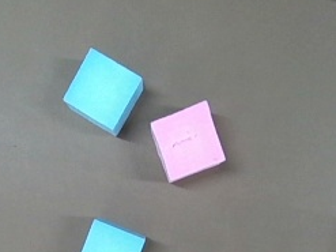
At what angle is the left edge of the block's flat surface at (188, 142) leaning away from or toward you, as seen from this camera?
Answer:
toward me by 3°
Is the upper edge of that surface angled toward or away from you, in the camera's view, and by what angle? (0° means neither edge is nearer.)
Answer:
away from me by 6°
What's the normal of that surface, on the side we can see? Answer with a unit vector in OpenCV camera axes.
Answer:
x=0.01, y=-0.13, z=-0.99
